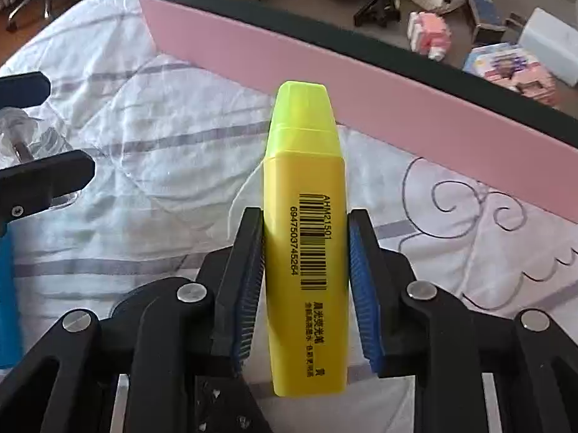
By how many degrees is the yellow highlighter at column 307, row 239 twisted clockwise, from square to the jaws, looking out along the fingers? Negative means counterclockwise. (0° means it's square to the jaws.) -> -1
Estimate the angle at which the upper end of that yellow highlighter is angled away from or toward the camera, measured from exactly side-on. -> Away by 8 degrees.
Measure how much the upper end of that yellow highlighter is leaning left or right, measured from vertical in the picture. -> Left by 1 degree.
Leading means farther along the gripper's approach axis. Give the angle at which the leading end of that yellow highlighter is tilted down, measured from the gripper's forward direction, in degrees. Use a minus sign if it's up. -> -52
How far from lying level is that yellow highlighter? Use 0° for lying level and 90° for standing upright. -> 14 degrees.
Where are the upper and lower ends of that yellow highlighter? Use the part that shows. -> column 304, row 81 and column 311, row 395
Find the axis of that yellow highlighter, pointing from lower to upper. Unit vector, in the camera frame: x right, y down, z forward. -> x=-0.01, y=-0.98, z=0.17
